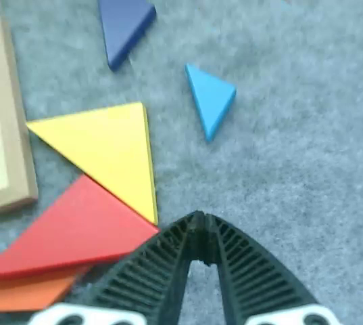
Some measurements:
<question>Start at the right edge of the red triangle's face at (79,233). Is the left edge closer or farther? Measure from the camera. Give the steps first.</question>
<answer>Normal (right, down, forward): x=-0.19, y=-0.43, z=-0.88
Result: Farther</answer>
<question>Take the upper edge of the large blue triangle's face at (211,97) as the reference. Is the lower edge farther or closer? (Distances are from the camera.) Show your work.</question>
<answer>Normal (right, down, forward): x=-0.17, y=-0.23, z=-0.96
Result: Closer</answer>
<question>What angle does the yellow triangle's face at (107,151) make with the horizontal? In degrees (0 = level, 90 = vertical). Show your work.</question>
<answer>Normal (right, down, forward): x=-0.19, y=-0.25, z=-0.95
Up: x=-0.17, y=-0.24, z=-0.95
Result: 1 degree</answer>
